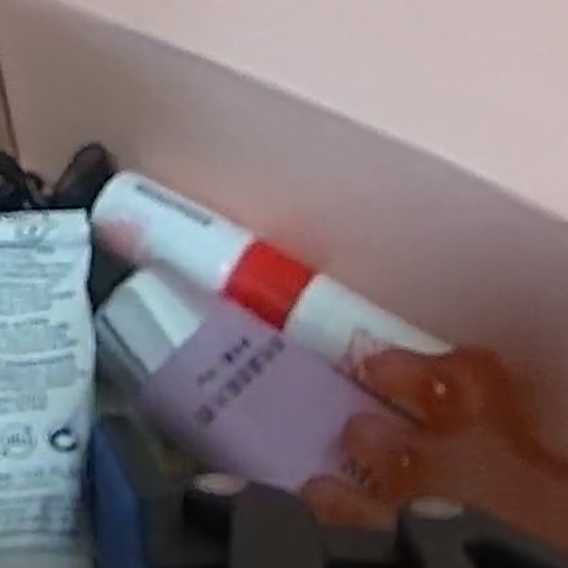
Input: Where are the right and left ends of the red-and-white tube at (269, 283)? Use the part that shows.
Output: (438, 371) and (99, 196)
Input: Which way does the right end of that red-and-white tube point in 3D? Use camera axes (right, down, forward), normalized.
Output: [0.89, 0.45, -0.10]
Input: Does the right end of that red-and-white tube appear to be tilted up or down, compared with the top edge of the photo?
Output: Down
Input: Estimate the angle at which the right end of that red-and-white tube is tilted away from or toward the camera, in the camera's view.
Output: Toward the camera by 7 deg
